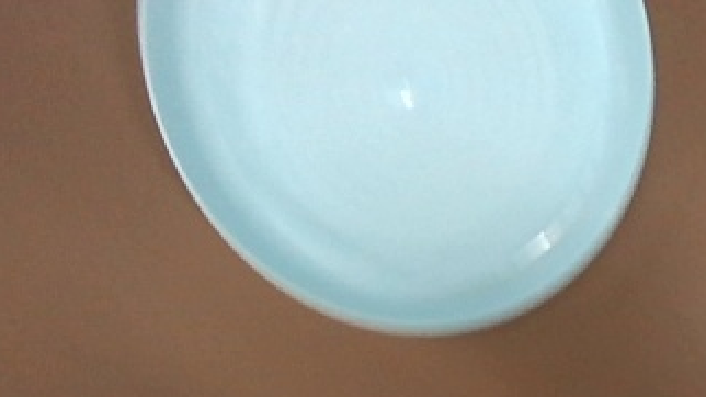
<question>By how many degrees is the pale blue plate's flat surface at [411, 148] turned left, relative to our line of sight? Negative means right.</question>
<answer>0</answer>
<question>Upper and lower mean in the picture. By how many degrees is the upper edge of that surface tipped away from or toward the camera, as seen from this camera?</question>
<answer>Toward the camera by 3 degrees</answer>
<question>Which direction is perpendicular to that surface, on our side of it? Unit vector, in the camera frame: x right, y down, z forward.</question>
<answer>x=-0.06, y=0.11, z=-0.99</answer>
